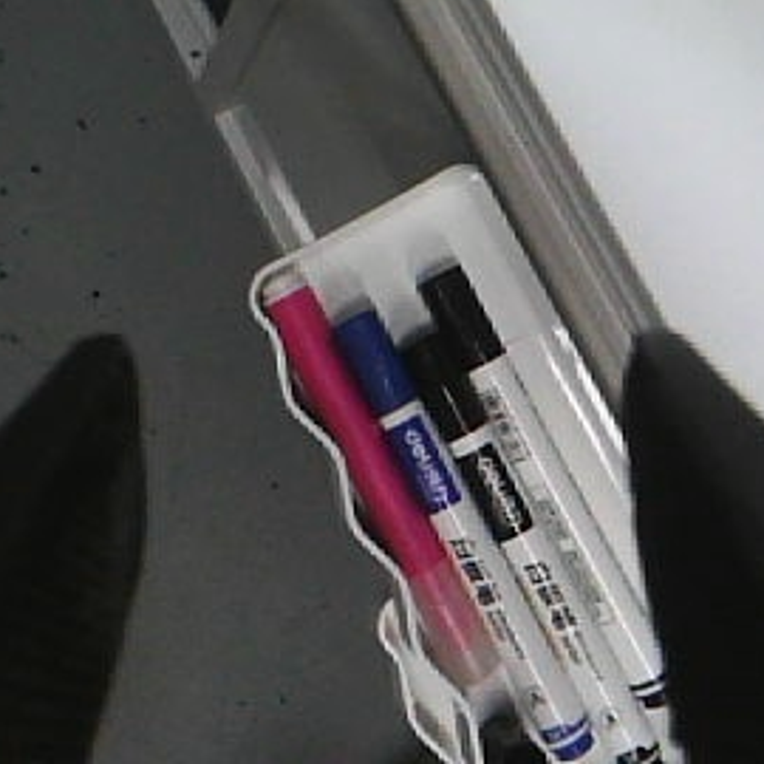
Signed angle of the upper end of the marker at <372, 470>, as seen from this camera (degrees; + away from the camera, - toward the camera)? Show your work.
Ends: upper <272, 278>; lower <481, 678>
Axis, lower to upper (right, down, forward): x=-0.48, y=-0.88, z=-0.06
Result: -6
